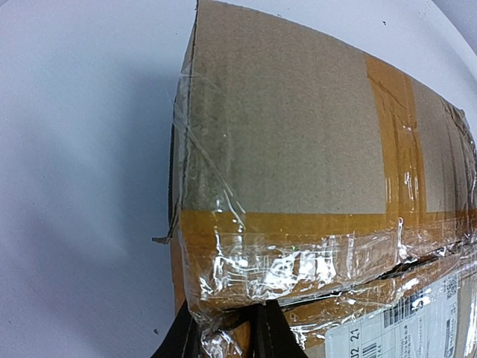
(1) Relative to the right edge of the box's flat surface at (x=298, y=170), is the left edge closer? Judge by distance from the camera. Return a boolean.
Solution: True
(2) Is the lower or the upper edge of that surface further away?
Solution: Upper
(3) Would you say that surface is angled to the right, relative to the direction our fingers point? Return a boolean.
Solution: True
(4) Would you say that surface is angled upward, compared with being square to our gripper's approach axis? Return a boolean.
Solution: True
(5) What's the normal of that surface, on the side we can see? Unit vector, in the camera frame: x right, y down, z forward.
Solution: [0.36, -0.17, -0.92]
